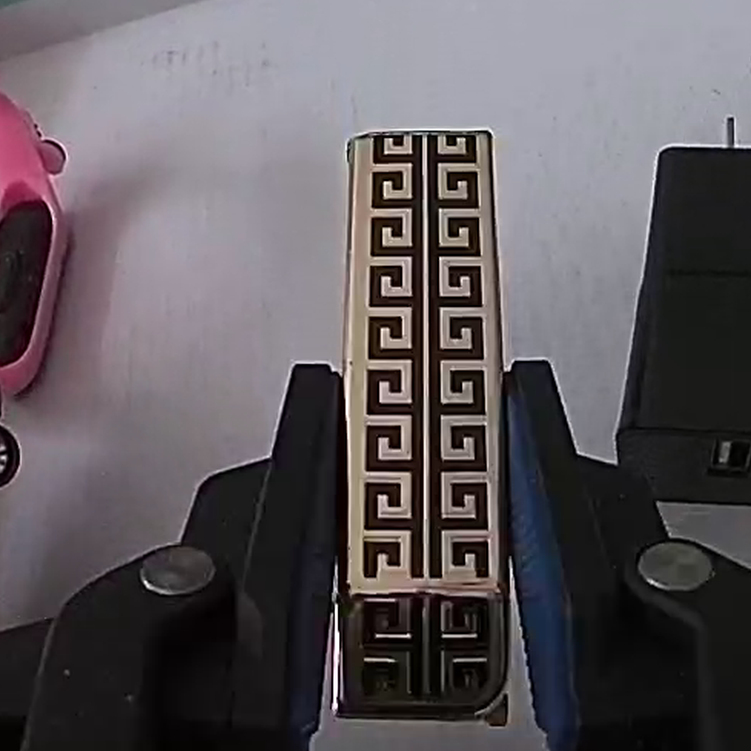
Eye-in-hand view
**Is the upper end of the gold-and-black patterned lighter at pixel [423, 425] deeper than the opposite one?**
yep

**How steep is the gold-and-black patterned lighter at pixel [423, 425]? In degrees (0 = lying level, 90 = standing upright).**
1°

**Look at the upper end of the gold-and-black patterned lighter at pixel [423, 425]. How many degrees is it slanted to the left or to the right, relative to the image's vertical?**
1° right

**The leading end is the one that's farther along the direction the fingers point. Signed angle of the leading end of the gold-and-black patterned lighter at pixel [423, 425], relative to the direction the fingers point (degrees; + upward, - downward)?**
40

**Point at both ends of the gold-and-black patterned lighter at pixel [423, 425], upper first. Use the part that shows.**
[425, 131] and [419, 717]

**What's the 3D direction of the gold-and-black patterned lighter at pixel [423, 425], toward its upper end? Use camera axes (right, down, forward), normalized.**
x=0.03, y=-0.93, z=0.36

